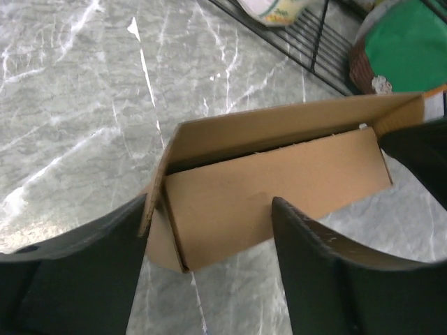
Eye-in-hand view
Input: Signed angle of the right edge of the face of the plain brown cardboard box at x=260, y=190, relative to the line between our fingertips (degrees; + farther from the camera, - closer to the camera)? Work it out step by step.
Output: Normal (right, down, forward): (0.41, -0.20, -0.89)
Line between the fingertips: (1.00, 0.01, 0.00)
Result: 24
